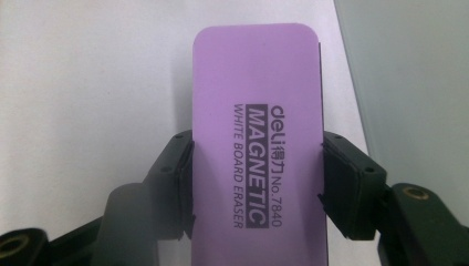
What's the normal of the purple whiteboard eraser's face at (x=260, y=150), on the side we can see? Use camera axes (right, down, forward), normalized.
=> [-0.06, -0.05, -1.00]
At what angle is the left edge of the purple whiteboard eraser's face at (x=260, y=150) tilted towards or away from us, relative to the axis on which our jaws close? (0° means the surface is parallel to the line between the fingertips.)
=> Away by 4 degrees.
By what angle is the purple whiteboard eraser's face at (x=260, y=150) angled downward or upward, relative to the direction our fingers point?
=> Up by 20 degrees.
